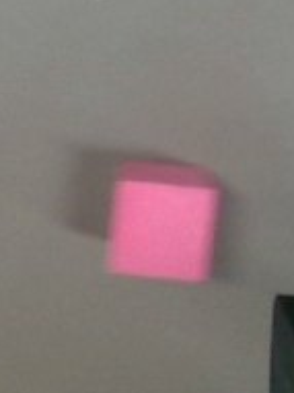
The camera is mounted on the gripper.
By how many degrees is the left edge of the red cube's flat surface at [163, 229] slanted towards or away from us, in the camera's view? towards by 1 degree
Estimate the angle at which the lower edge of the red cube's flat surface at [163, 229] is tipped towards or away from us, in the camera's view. away by 15 degrees
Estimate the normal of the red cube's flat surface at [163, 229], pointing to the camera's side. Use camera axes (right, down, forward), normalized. x=-0.01, y=0.23, z=-0.97
